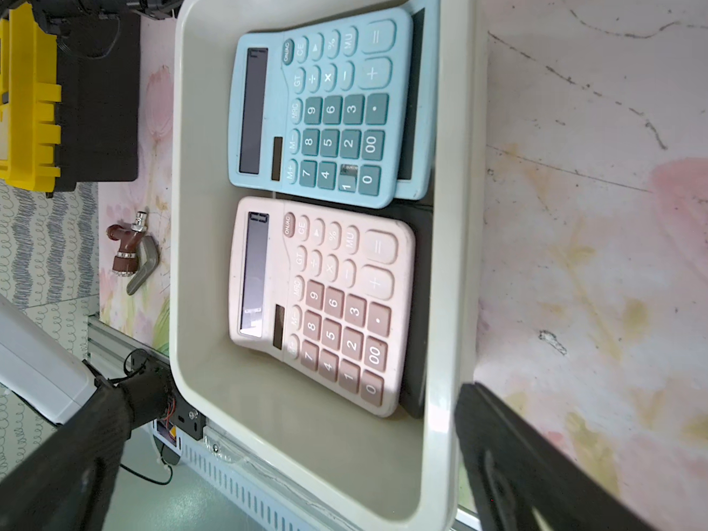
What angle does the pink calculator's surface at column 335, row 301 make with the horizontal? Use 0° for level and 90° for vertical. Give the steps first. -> Normal (right, down, forward): [-0.51, 0.13, -0.85]
Up: [-0.51, 0.13, -0.85]
Result: 0 degrees
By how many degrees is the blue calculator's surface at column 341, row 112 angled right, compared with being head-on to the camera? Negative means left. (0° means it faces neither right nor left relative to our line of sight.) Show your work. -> Normal (right, down, forward): [-0.51, 0.15, -0.85]
Result: -33
